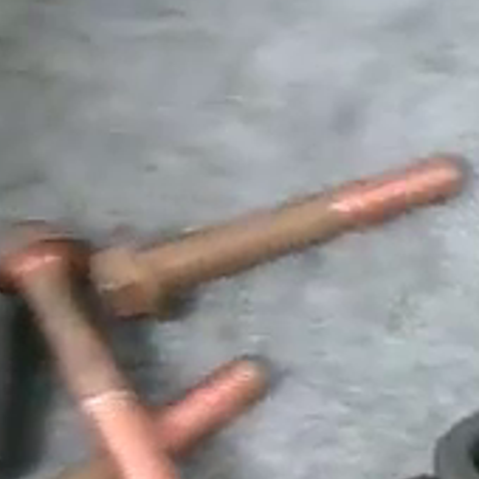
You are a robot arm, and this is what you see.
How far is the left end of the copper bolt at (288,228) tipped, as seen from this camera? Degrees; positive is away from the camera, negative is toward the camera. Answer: -4
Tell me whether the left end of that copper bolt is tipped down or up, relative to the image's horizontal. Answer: Down.
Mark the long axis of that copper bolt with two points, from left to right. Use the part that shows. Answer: (97,293) and (466,168)
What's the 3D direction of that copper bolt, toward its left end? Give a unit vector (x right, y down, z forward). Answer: (-0.94, 0.34, -0.04)
